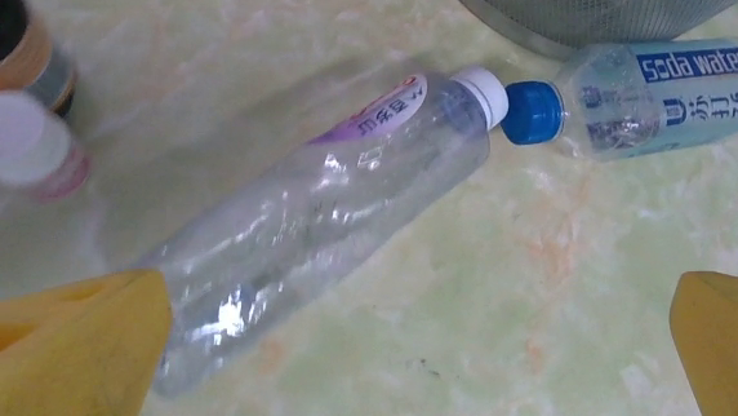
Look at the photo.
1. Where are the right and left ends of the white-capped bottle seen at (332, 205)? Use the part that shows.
(498, 81) and (131, 356)
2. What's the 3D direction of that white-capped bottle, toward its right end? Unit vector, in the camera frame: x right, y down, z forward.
x=0.76, y=-0.59, z=0.27
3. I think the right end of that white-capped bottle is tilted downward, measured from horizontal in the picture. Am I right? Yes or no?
no
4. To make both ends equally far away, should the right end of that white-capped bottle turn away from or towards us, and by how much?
turn it 15° towards us
